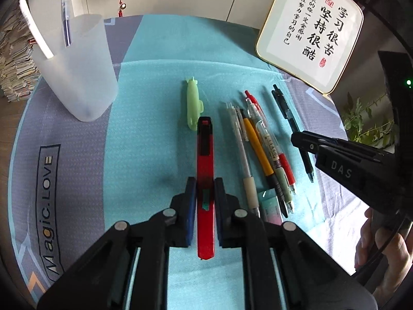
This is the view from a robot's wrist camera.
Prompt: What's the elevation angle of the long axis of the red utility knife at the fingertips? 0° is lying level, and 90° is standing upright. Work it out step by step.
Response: Ends: upper [204, 116]; lower [206, 259]
Axis, lower to upper (right, down, forward): x=-0.01, y=-0.93, z=0.37
Up: x=0.21, y=-0.31, z=-0.93
Result: 3°

